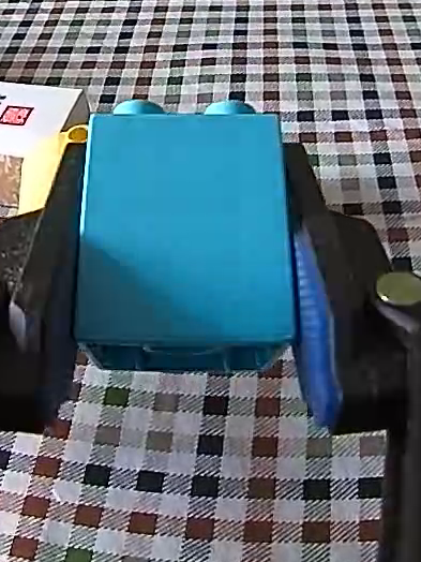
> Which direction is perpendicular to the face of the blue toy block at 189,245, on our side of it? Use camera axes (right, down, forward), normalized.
(0.00, -0.23, -0.97)
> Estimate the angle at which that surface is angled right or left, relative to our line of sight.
left by 2°
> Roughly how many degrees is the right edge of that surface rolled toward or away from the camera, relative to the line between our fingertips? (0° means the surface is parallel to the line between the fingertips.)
toward the camera by 3°
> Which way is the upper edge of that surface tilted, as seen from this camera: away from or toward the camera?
away from the camera
